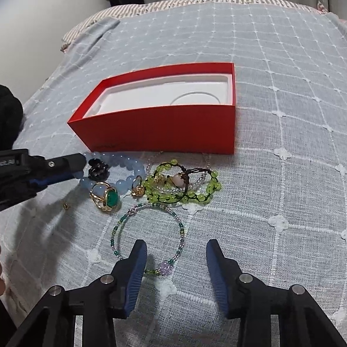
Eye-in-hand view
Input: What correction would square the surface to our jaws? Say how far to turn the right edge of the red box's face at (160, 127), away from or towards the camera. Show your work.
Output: Normal (right, down, forward): [-0.25, 0.83, -0.50]
Line between the fingertips: [1.00, 0.00, -0.03]
Result: turn it away from the camera by 14°
